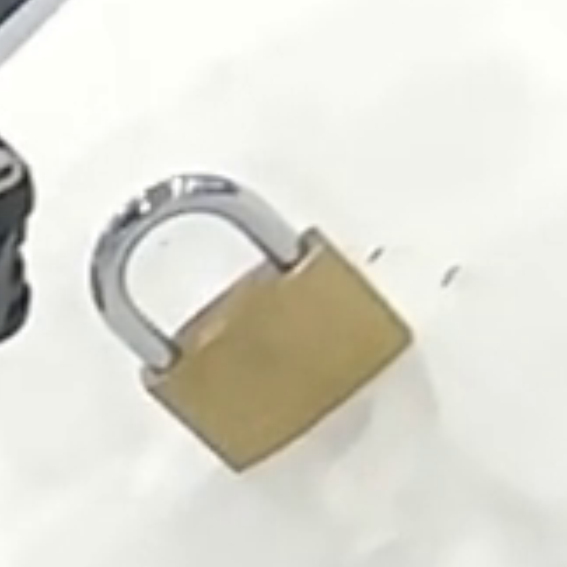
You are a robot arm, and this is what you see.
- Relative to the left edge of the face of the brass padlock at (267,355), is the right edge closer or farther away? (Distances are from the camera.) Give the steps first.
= Normal (right, down, forward): x=0.26, y=0.37, z=-0.89
Result: Farther away.
